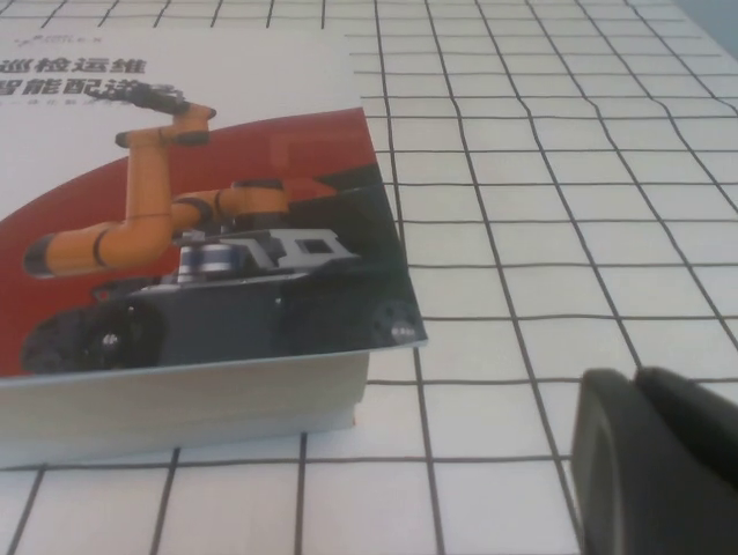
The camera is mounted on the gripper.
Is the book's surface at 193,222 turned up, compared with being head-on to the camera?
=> yes
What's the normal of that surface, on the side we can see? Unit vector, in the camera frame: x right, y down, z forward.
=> x=0.04, y=-0.77, z=-0.63
